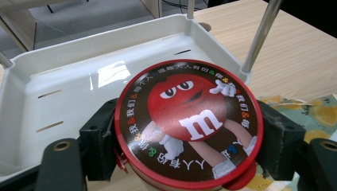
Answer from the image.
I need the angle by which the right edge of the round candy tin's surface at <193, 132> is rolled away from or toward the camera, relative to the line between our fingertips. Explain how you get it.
Normal (right, down, forward): [-0.01, -0.59, -0.81]
Line between the fingertips: [1.00, 0.00, 0.00]
Result: 0 deg
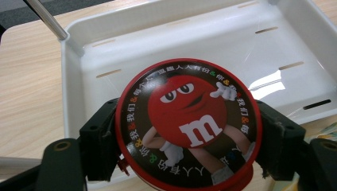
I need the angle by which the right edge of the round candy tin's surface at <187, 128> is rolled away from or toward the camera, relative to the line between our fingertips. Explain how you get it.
Normal (right, down, forward): [-0.01, -0.50, -0.87]
Line between the fingertips: [1.00, 0.00, 0.00]
Result: 0 deg
